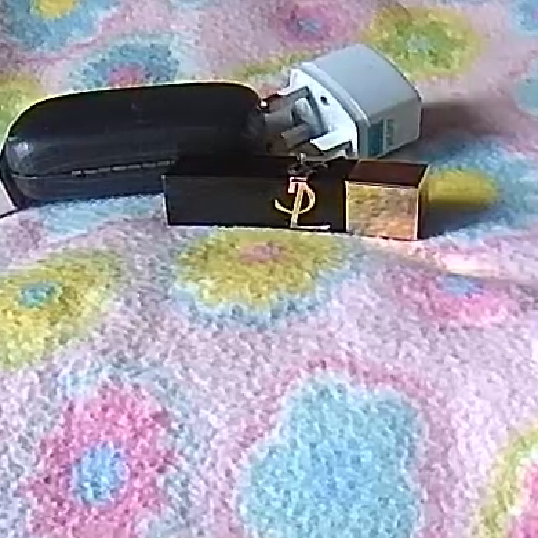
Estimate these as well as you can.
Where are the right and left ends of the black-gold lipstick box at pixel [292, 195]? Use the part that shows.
[421, 206] and [162, 191]
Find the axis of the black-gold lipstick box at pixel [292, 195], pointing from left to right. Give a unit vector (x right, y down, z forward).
[0.97, 0.08, -0.25]
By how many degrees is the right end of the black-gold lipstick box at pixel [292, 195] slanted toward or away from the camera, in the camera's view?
14 degrees toward
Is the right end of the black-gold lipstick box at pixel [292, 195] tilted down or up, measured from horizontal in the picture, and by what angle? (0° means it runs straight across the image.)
3 degrees down
